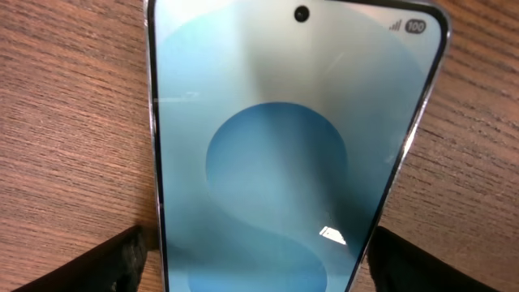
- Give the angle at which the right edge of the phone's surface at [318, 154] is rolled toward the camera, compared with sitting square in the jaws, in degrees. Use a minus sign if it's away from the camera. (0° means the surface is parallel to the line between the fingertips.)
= -1
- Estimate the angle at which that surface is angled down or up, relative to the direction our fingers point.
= Down by 1 degree.
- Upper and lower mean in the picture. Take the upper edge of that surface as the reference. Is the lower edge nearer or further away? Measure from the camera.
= Further away.
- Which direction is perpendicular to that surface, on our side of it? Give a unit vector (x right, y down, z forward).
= [0.01, 0.45, -0.89]
